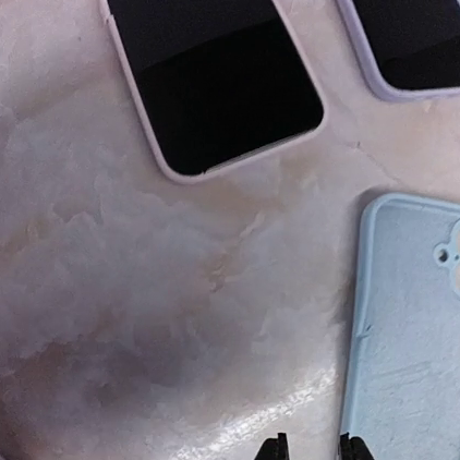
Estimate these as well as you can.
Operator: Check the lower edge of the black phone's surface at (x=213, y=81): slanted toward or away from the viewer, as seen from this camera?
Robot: Toward
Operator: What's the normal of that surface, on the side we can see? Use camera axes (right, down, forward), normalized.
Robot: (0.03, -0.08, -1.00)
